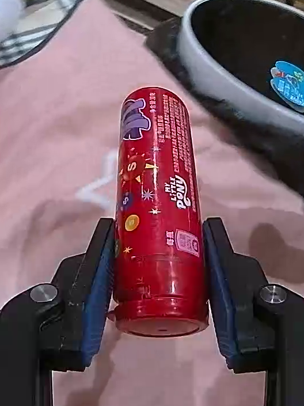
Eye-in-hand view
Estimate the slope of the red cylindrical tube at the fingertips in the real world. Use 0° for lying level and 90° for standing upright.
3 deg
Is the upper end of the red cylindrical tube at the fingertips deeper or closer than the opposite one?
deeper
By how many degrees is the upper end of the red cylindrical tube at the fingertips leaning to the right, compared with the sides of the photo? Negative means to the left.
-2
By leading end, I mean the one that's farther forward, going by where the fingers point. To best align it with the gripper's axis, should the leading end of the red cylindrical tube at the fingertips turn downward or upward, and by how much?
turn it down by 37 deg
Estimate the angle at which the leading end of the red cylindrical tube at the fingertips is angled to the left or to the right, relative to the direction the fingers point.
left by 2 deg
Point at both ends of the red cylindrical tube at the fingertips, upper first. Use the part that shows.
<153, 87> and <164, 336>
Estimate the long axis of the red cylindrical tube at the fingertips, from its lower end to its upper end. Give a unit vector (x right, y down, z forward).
x=-0.03, y=-0.89, z=0.46
